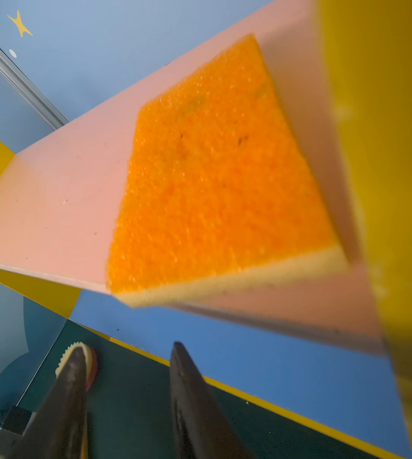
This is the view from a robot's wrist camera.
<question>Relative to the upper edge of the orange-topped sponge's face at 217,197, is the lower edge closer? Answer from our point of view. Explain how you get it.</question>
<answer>Normal (right, down, forward): [-0.44, -0.53, -0.72]
Result: yep</answer>
